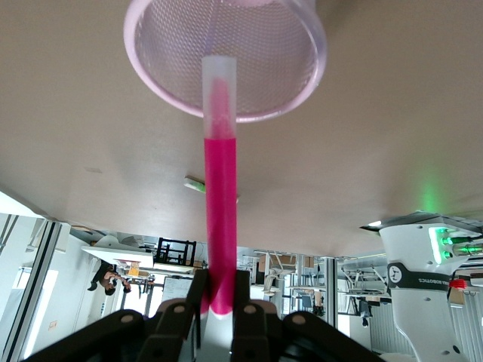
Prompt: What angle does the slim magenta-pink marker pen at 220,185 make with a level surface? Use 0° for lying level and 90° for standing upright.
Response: 55°

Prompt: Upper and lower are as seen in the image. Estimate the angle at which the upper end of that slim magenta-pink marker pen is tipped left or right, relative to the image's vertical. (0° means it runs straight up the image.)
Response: 1° left

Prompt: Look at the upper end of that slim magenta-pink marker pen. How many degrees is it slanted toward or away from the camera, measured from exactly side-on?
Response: 17° toward

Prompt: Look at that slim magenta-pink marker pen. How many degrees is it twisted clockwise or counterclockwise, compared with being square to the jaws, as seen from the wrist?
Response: 0°

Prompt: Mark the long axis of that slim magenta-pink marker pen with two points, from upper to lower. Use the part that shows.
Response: 218,56 and 224,316

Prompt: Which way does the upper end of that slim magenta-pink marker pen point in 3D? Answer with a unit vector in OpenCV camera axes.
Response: [0.00, -0.97, -0.23]

